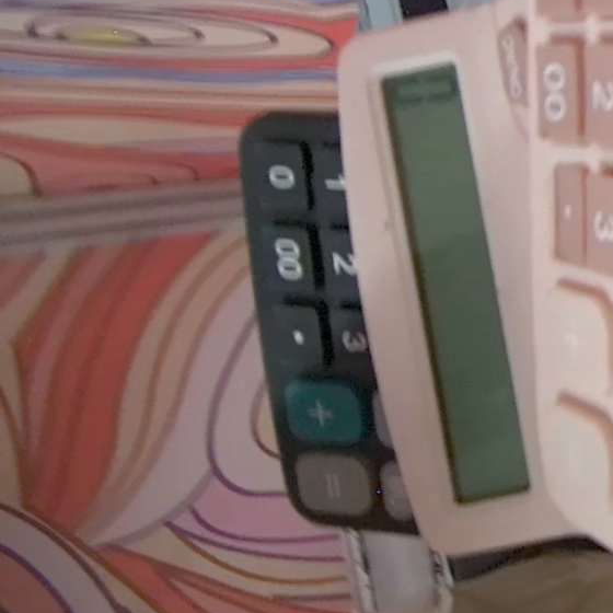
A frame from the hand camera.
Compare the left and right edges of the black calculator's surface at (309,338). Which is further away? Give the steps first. Normal (right, down, forward): [-0.74, 0.27, -0.62]
Result: Left
